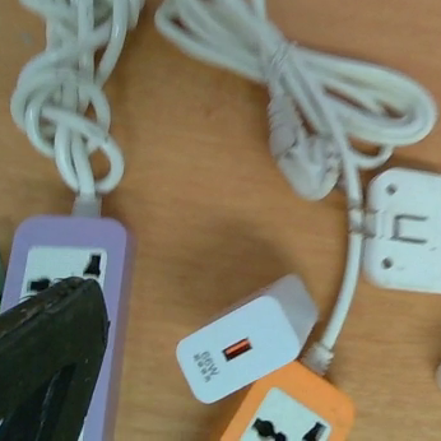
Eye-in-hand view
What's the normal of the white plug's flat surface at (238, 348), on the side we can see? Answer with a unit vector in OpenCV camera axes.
(-0.30, 0.07, -0.95)
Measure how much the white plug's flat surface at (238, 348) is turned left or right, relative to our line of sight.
left by 16 deg
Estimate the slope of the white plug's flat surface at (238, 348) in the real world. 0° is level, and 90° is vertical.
21 deg
